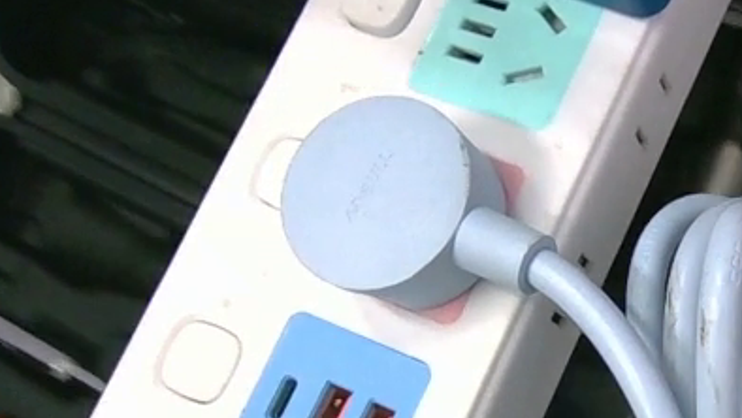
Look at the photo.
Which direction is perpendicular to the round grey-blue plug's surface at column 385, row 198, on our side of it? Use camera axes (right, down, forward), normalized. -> (-0.53, -0.30, -0.79)
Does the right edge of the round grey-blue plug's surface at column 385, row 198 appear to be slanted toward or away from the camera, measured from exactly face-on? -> toward
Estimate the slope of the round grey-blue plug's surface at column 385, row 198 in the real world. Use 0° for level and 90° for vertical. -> 3°
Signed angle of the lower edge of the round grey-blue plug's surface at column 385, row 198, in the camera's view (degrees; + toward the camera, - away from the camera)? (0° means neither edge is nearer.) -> 21
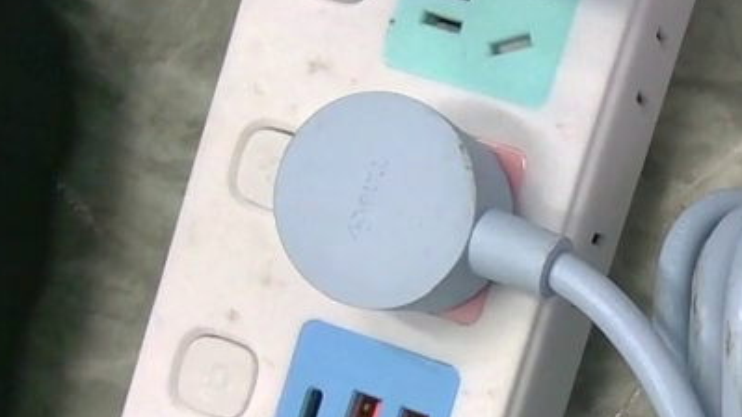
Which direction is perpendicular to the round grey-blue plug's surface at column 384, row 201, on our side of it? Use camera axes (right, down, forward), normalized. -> (-0.54, -0.14, -0.83)
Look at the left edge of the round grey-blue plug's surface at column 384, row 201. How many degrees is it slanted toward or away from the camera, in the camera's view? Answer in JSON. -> {"direction": "away", "degrees": 32}
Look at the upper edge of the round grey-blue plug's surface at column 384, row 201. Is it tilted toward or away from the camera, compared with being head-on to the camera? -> away
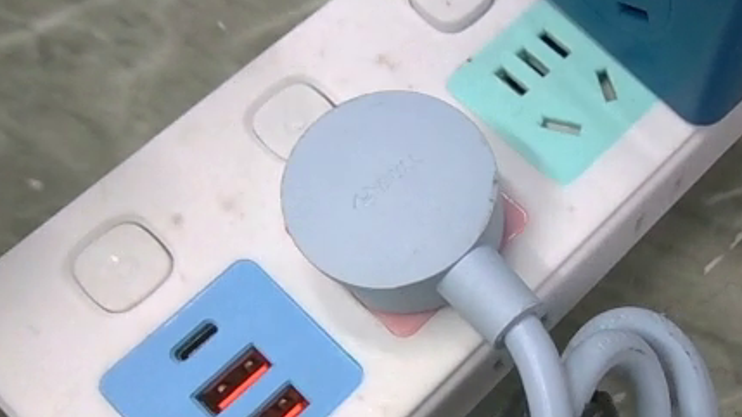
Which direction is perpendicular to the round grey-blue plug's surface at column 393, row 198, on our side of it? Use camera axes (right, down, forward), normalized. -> (-0.22, -0.38, -0.90)
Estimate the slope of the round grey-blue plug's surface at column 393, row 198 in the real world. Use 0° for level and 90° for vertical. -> 8°
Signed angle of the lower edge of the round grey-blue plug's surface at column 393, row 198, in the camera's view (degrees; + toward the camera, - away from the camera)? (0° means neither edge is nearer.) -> 24
